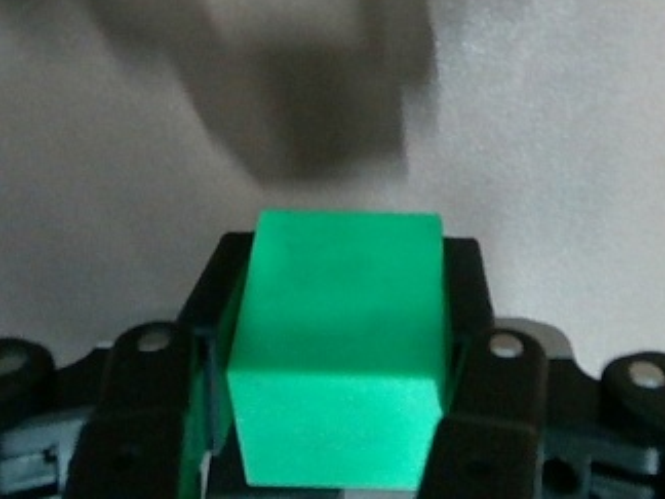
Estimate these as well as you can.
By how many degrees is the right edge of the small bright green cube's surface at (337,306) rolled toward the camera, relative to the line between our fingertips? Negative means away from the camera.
-3
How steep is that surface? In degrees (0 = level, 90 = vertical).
88 degrees
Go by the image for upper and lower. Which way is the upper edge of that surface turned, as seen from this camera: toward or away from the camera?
away
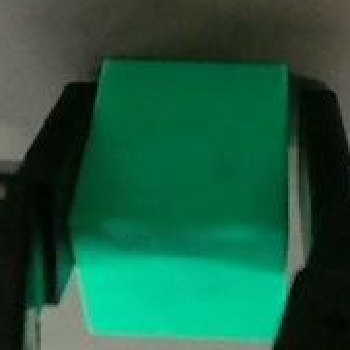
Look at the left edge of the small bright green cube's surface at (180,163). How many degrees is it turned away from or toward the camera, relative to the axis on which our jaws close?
2 degrees toward
